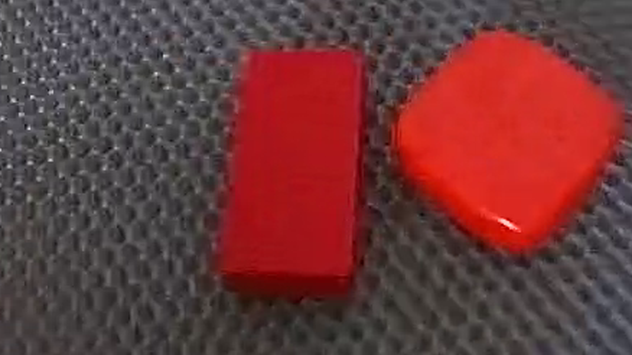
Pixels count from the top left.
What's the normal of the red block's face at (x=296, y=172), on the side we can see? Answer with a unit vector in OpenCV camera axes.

(-0.08, -0.44, -0.89)

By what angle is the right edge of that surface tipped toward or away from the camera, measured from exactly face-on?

7° toward

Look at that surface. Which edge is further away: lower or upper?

upper

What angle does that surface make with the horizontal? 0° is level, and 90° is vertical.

2°

